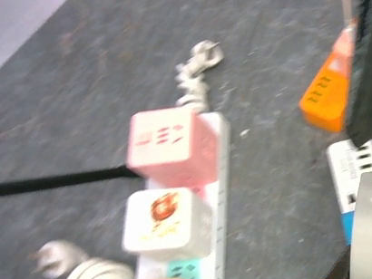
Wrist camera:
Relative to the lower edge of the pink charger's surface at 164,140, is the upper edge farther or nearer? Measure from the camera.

farther

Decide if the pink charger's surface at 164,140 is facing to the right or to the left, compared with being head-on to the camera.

left

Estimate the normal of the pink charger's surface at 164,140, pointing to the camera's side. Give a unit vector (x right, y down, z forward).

(-0.43, -0.45, -0.78)

